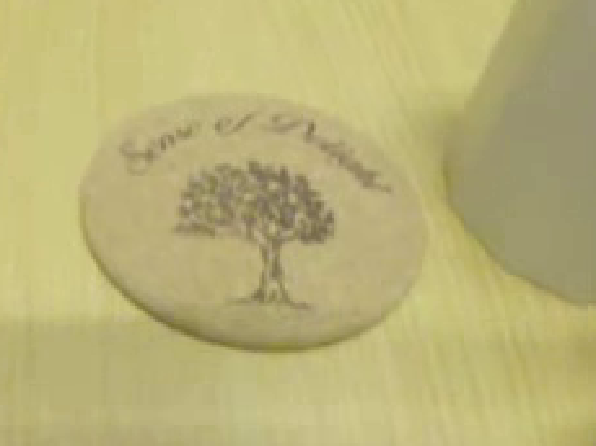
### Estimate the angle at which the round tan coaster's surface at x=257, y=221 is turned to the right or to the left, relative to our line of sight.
right by 13°

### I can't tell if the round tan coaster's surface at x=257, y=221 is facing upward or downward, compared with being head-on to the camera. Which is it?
up

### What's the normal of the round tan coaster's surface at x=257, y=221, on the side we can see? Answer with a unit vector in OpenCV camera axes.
x=0.23, y=-0.60, z=-0.77

